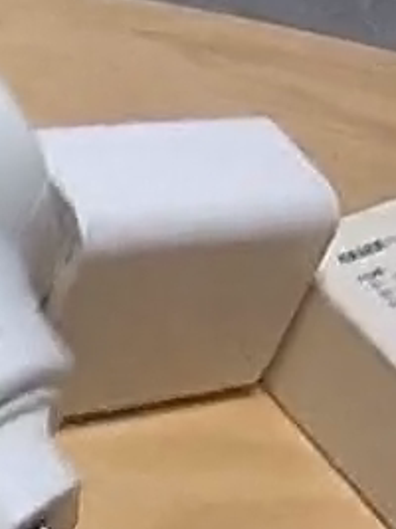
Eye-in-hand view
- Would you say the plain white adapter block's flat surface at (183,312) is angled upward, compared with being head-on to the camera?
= No.
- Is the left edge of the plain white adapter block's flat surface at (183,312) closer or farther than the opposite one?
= Closer.
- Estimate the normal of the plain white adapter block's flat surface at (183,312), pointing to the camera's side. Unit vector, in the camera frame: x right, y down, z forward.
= [0.44, 0.60, -0.67]
